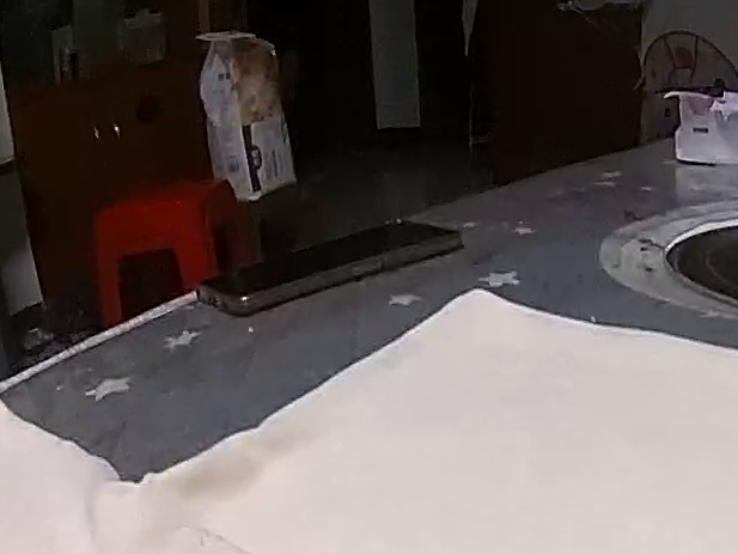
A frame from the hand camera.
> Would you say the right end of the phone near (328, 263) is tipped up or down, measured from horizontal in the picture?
up
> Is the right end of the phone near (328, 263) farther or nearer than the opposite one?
farther
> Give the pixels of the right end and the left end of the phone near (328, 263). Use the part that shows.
(458, 228) and (201, 305)
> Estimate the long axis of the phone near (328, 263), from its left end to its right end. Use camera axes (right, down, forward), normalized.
x=0.87, y=-0.25, z=0.43
